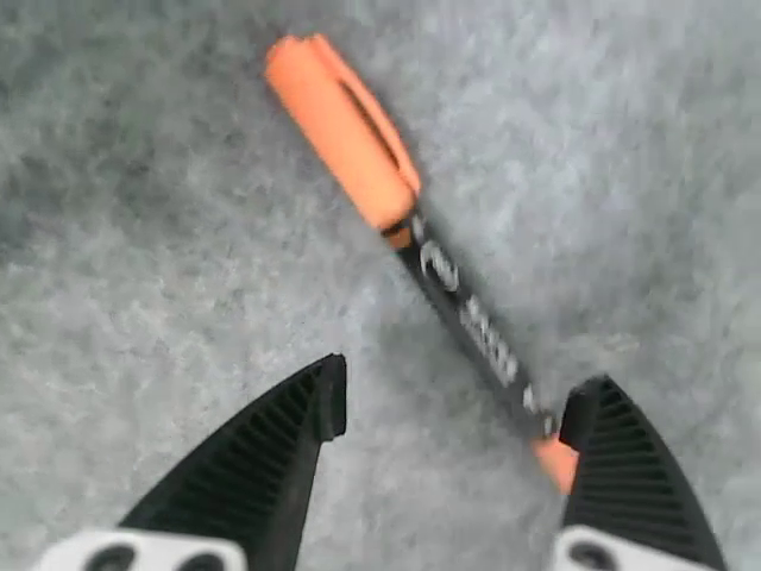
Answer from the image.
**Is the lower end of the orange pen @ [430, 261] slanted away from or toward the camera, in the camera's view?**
Away.

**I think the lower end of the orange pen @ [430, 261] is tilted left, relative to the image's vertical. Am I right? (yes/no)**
No.

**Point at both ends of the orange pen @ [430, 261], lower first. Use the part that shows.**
[574, 487] and [287, 35]

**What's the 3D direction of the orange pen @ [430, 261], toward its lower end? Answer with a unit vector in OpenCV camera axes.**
x=0.54, y=0.78, z=0.32

